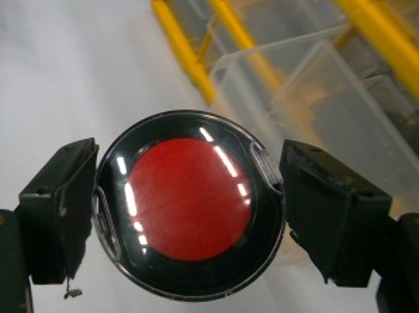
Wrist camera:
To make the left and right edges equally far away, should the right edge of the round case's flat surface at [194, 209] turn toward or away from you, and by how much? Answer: Turn it toward me by 6°
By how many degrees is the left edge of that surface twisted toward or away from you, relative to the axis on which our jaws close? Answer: Away from me by 2°
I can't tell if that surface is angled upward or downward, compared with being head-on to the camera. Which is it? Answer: Upward
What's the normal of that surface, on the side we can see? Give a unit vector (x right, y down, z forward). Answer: x=0.13, y=-0.39, z=-0.91
